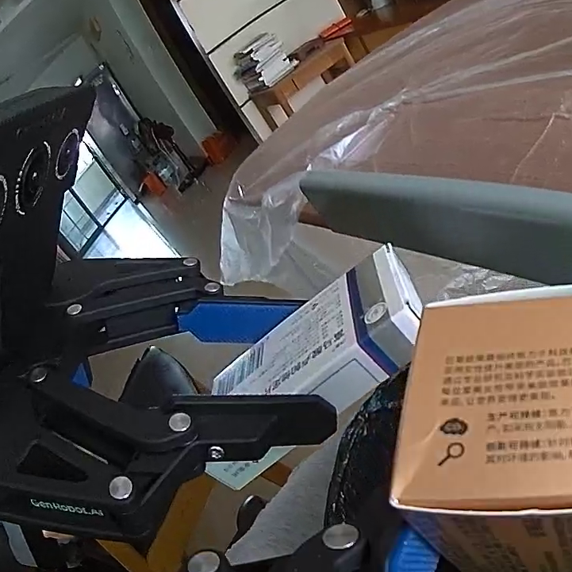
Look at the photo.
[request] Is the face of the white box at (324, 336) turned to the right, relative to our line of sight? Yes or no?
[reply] No
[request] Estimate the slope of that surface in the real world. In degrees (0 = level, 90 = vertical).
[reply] 8 deg
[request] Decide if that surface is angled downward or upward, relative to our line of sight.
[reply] Upward
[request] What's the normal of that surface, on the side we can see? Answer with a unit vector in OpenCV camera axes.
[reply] [-0.65, -0.68, -0.33]
